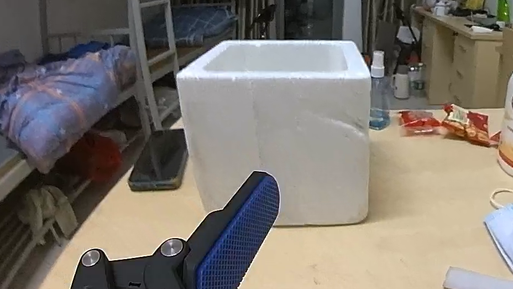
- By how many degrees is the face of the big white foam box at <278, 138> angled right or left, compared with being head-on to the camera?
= 6° left
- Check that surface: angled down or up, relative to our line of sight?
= down
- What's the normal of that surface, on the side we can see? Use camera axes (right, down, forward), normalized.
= x=-0.16, y=0.46, z=-0.87
